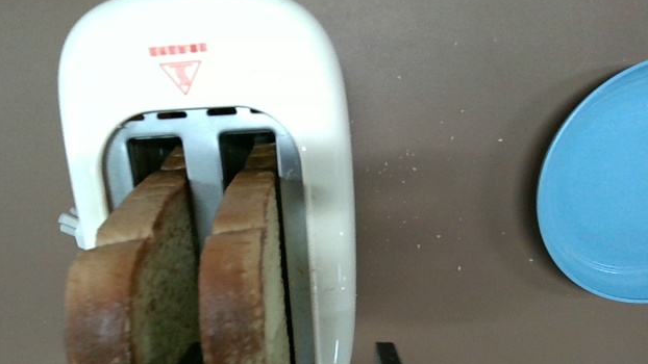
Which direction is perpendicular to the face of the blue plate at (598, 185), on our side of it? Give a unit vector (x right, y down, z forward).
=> x=0.03, y=0.19, z=-0.98
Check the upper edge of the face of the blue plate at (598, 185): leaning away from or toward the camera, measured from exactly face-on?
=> toward the camera
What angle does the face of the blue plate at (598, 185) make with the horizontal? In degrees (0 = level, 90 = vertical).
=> 3°
